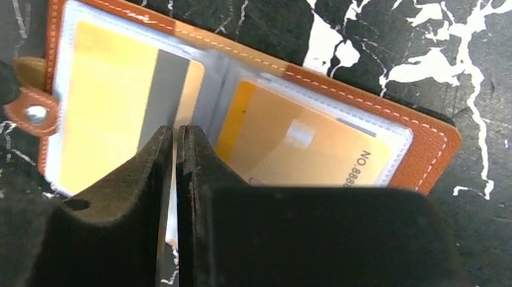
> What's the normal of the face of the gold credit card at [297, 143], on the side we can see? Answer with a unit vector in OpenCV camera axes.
(-0.25, 0.38, -0.89)
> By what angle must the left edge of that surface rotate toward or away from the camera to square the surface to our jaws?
Turn it toward the camera by 24 degrees
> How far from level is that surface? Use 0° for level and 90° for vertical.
4 degrees
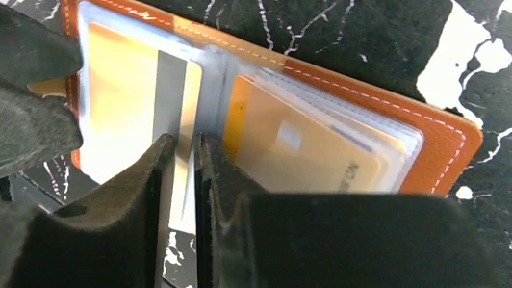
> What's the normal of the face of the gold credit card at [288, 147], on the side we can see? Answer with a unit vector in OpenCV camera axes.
(-0.43, 0.39, -0.81)
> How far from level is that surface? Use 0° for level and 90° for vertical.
7 degrees
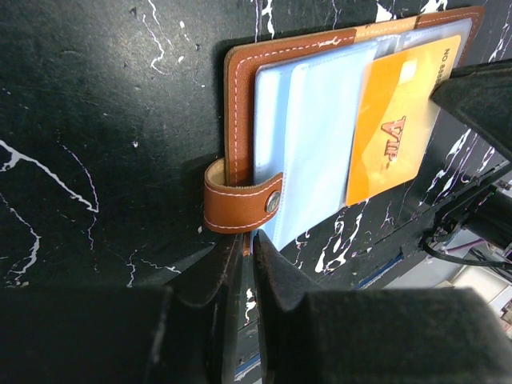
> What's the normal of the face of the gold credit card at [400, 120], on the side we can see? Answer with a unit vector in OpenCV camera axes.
(0.54, 0.54, -0.65)
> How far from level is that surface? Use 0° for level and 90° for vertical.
3 degrees
